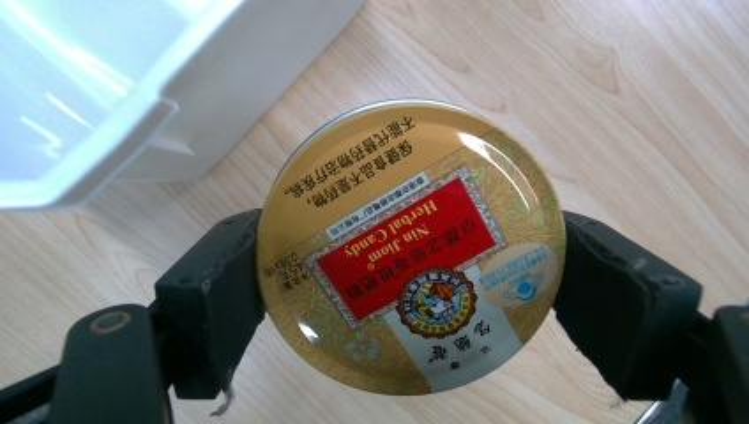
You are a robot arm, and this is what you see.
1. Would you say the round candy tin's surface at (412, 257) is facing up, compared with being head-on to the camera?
Nope.
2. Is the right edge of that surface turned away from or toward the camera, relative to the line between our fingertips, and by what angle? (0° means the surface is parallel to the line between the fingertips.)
0°.
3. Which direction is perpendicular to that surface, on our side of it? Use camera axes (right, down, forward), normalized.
[0.00, 0.17, -0.99]
